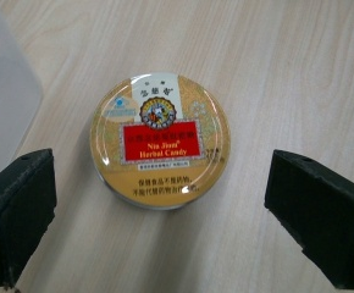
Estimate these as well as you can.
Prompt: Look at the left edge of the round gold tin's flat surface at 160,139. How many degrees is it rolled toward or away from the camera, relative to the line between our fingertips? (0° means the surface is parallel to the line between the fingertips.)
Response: 0°.

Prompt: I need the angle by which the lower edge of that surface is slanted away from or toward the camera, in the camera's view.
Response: 18° toward the camera.

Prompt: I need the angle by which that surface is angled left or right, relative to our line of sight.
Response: 5° right.

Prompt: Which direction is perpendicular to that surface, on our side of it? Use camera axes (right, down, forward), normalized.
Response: [0.14, -0.28, -0.95]

